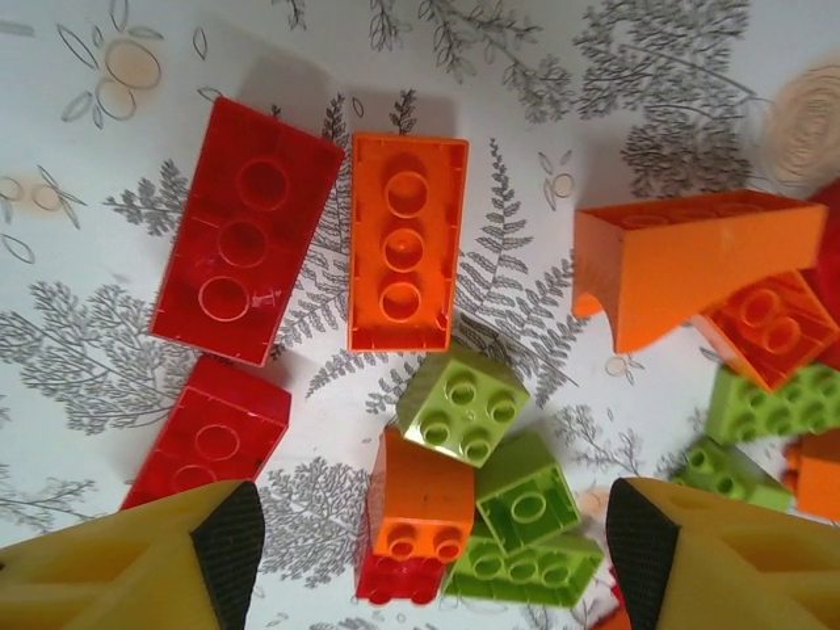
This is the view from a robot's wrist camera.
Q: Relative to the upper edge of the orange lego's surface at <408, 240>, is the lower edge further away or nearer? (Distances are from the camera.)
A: further away
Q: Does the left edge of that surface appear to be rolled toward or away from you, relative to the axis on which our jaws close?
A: toward
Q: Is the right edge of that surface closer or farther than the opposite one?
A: farther
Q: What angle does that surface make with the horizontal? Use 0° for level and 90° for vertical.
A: 1 degree
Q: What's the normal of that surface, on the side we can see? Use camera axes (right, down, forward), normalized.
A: x=0.17, y=0.37, z=-0.91
